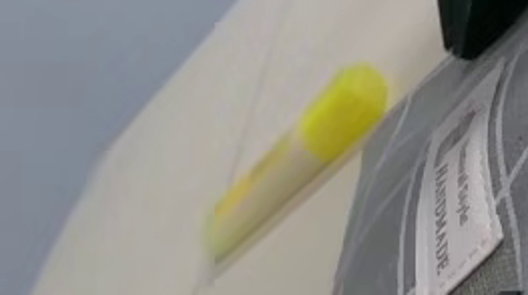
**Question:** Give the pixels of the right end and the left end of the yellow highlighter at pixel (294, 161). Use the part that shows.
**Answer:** (384, 77) and (201, 246)

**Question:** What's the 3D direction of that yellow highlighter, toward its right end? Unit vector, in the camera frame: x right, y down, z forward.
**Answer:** (0.56, -0.56, -0.61)

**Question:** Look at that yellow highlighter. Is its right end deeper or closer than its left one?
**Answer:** Closer

